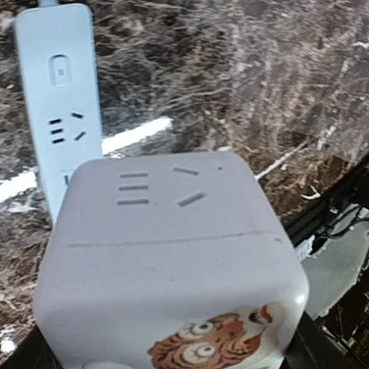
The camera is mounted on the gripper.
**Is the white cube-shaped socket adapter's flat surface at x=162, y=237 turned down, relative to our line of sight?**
no

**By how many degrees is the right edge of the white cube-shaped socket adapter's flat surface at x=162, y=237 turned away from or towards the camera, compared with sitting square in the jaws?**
1° towards

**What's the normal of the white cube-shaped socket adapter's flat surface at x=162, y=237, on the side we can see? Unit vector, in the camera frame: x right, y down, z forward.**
[-0.02, -0.83, -0.55]

